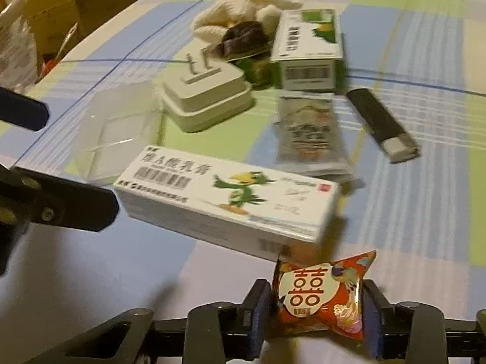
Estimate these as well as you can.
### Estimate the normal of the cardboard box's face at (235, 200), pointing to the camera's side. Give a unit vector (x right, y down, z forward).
[-0.18, -0.69, -0.70]

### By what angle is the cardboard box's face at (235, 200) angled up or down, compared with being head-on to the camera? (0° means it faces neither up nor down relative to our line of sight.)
up by 42 deg

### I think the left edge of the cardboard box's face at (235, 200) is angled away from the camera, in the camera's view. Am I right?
yes

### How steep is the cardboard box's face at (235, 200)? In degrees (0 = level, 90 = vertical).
0 deg

